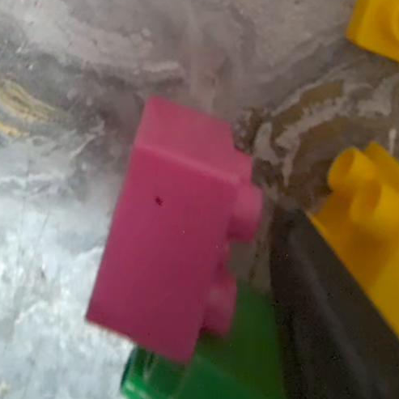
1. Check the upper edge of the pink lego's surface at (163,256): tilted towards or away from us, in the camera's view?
towards us
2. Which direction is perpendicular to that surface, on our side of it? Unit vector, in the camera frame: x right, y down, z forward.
x=-0.02, y=0.38, z=-0.93
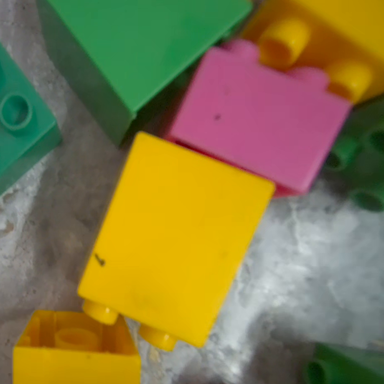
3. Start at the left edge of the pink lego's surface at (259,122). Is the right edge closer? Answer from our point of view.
no
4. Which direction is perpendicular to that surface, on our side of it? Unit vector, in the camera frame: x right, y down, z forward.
x=0.33, y=-0.04, z=-0.94
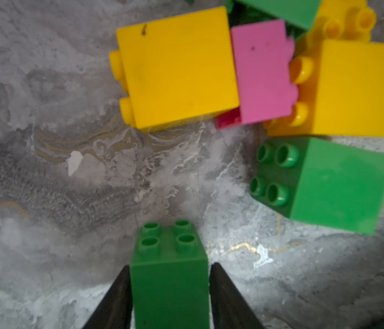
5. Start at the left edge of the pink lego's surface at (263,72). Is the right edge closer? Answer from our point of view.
no
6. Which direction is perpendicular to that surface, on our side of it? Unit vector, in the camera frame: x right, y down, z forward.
x=0.16, y=0.14, z=-0.98
